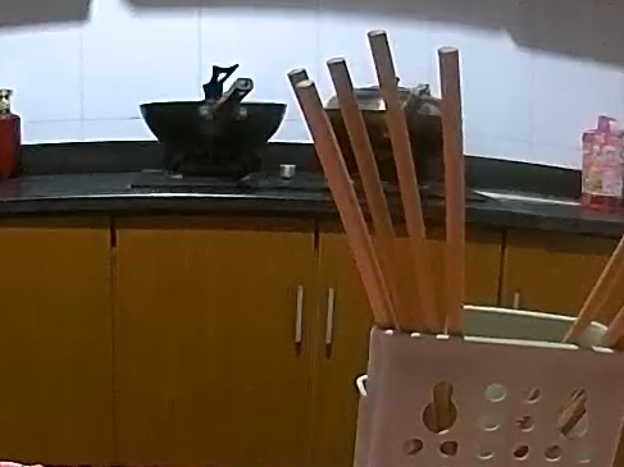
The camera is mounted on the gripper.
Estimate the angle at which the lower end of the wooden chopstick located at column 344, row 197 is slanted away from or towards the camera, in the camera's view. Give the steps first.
Ends: lower column 386, row 328; upper column 297, row 69
Axis, upper to lower (right, down, forward): [0.30, 0.86, 0.40]
Result: 23 deg away.
